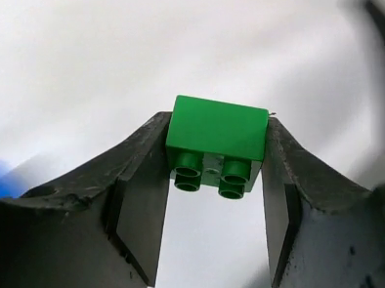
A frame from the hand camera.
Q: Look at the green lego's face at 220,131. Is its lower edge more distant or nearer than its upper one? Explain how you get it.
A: Normal (right, down, forward): x=0.03, y=-0.37, z=-0.93
Result: nearer
